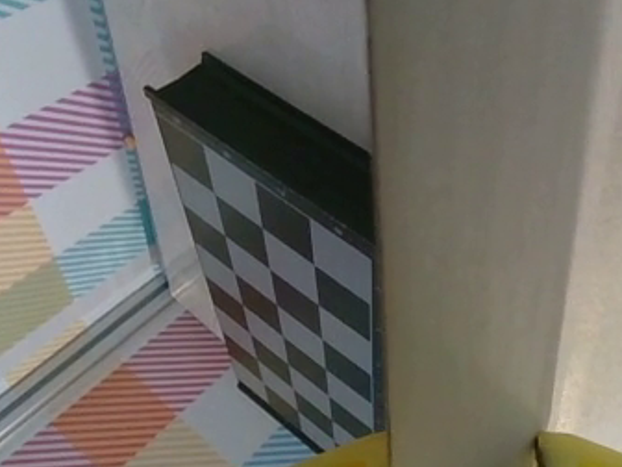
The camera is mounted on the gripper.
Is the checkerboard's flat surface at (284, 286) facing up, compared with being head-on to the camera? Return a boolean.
False
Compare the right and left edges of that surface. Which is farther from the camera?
The left edge
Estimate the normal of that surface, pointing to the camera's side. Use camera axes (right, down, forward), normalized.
(-0.69, 0.60, -0.41)
